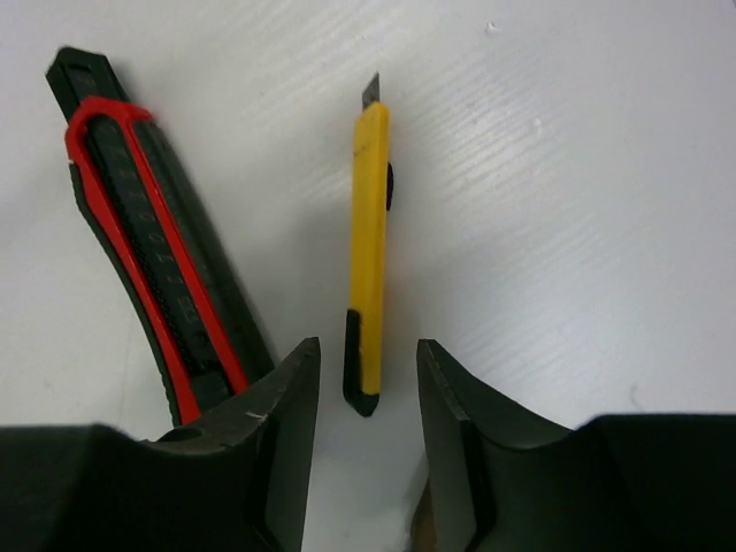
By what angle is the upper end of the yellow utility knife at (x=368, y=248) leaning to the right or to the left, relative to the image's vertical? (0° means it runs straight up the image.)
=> 3 deg to the right
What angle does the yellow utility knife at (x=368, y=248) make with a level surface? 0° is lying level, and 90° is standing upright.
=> 2 deg
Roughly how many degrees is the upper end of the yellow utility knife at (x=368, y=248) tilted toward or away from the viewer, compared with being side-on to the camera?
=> 9 deg toward the viewer
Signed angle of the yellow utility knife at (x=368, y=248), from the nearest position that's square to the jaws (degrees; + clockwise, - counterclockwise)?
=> 4
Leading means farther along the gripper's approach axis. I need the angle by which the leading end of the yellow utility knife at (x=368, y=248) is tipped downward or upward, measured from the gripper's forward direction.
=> 54 deg upward
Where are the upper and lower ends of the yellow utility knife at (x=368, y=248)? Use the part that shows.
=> (x=377, y=74) and (x=359, y=415)
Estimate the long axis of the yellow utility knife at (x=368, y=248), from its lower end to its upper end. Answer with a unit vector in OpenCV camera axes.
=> x=0.05, y=-0.98, z=-0.20
